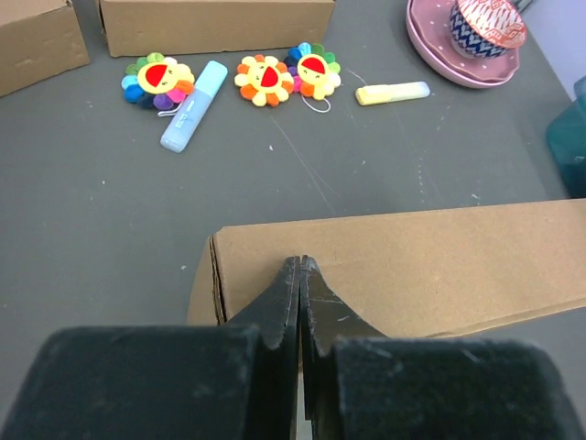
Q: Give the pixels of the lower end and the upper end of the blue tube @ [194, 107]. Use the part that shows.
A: [169, 150] and [220, 63]
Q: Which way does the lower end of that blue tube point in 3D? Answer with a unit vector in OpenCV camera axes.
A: x=-0.31, y=0.86, z=-0.42
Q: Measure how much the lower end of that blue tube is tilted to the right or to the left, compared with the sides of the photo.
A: 31 degrees to the left
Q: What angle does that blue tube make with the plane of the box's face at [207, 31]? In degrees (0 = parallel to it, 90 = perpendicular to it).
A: 49 degrees
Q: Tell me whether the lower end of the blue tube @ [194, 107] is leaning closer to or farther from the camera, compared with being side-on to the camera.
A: closer to the camera
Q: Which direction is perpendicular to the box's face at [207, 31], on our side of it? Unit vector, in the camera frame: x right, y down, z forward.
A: x=0.39, y=0.85, z=-0.35
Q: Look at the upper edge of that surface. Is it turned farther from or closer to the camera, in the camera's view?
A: closer to the camera
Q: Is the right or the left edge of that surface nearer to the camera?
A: the left edge
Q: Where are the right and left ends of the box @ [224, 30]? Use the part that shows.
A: [334, 30] and [103, 31]
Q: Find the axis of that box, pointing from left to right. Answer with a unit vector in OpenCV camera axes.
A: x=0.88, y=-0.23, z=0.42
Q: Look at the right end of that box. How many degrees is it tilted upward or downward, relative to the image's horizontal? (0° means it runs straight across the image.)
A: 0 degrees
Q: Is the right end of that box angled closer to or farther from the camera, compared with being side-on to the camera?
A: farther from the camera
